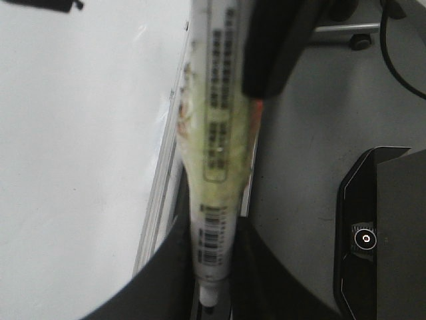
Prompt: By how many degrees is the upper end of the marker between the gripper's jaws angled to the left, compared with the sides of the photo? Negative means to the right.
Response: -1

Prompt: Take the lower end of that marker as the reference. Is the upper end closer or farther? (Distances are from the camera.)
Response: Closer.

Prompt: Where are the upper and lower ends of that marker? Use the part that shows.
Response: 216,0 and 213,307

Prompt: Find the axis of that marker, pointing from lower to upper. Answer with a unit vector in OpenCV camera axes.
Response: x=0.01, y=-0.84, z=-0.54

